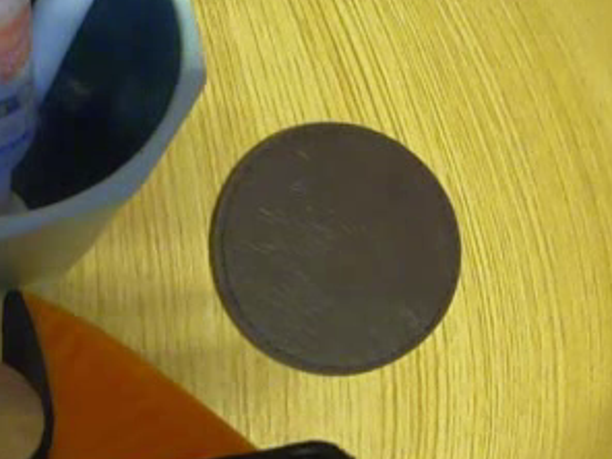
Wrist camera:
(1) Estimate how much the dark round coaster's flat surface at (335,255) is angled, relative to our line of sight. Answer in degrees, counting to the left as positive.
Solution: -30
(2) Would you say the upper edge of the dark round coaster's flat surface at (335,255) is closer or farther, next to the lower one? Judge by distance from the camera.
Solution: Farther.
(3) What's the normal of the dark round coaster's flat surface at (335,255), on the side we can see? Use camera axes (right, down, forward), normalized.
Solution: (0.45, -0.23, -0.86)
